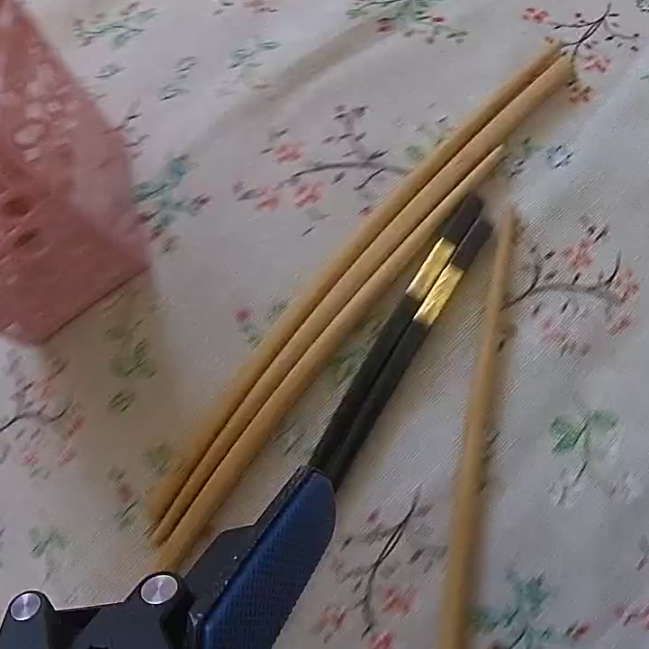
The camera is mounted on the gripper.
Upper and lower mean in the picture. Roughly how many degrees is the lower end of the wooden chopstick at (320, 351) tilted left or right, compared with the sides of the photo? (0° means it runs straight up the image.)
39 degrees left
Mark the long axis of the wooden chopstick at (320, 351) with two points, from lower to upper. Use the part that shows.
(163, 567) and (502, 149)
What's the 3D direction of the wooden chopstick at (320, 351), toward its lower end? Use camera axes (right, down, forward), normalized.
(-0.65, 0.76, -0.01)
